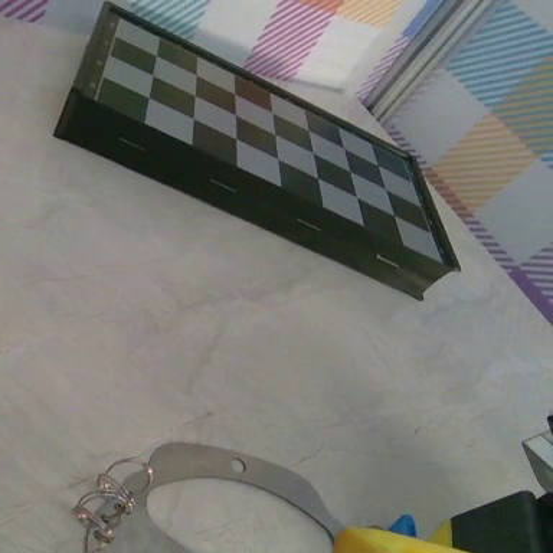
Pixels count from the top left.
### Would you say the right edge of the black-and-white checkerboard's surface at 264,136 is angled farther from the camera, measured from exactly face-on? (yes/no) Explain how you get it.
Normal (right, down, forward): x=0.57, y=-0.63, z=-0.52
Result: yes

